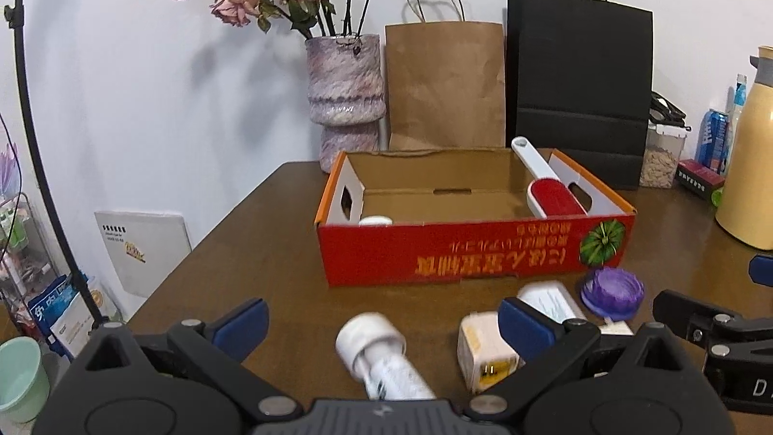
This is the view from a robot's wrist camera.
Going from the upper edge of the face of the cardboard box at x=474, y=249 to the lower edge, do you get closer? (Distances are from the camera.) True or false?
False.
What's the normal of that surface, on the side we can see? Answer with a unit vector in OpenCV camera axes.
x=0.02, y=0.50, z=-0.86
